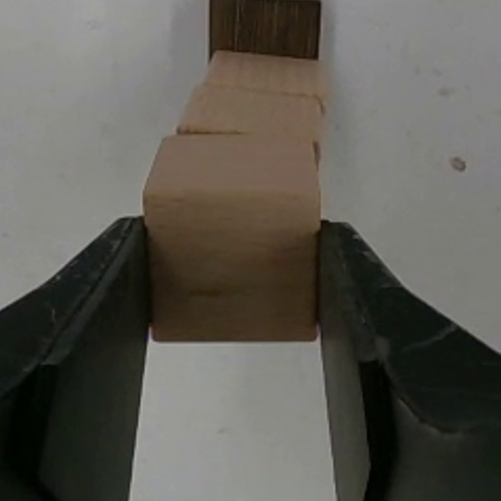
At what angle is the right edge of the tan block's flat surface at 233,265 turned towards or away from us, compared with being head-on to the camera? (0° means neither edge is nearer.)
1 degree towards us.
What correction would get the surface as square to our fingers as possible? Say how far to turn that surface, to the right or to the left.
Turn it 1 degree to the left.
